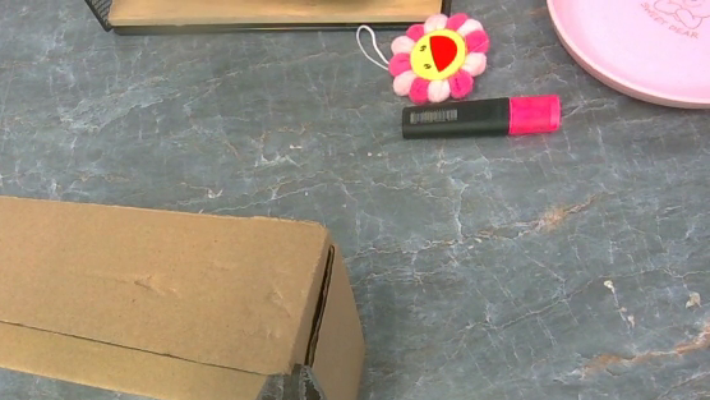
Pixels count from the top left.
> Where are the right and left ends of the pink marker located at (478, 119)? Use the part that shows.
(561, 113) and (402, 124)
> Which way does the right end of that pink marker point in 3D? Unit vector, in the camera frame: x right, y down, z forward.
(0.99, -0.03, -0.14)
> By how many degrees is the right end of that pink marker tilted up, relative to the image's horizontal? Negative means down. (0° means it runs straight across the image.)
4
